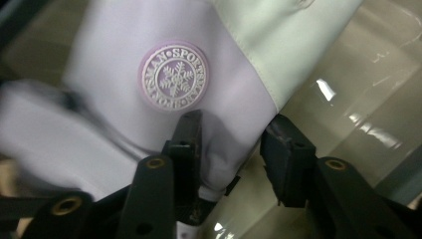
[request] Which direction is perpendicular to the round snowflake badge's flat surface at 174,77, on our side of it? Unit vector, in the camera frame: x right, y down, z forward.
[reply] (-0.01, 0.27, -0.96)
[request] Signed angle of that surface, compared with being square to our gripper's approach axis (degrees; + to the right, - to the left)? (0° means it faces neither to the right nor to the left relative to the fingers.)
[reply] -1
